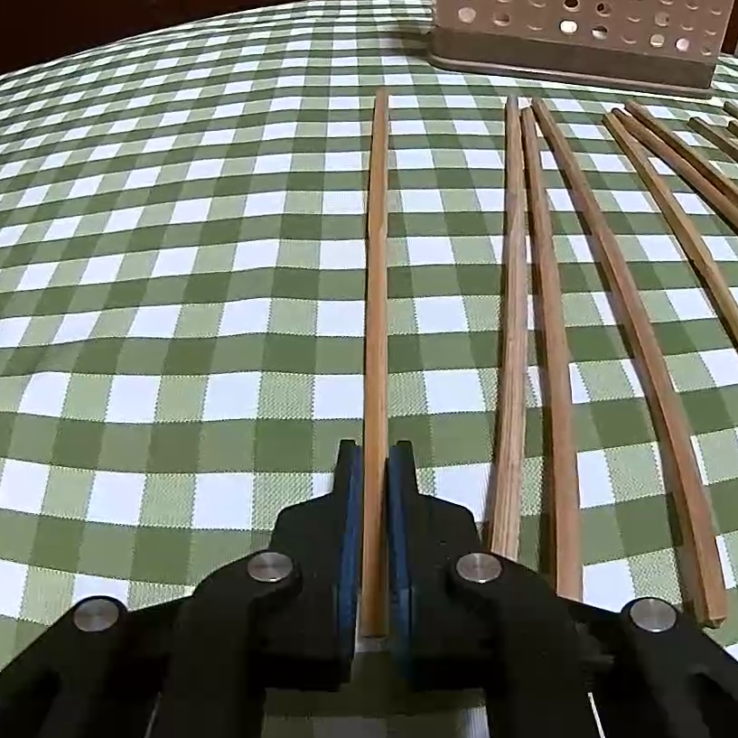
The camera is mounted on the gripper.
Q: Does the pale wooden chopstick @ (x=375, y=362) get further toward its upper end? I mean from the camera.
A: yes
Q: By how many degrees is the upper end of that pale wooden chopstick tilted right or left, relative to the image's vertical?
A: right by 1 deg
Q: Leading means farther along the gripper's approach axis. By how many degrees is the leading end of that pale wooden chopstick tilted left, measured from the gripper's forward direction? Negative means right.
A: -1
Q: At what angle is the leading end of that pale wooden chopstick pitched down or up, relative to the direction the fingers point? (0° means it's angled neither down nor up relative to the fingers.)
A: up by 33 deg
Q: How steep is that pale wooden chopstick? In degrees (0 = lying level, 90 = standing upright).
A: 0 deg
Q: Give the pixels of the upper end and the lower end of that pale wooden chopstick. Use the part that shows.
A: (x=378, y=88) and (x=372, y=636)
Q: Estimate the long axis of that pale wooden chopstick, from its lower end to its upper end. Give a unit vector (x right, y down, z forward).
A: [0.02, -0.80, 0.60]
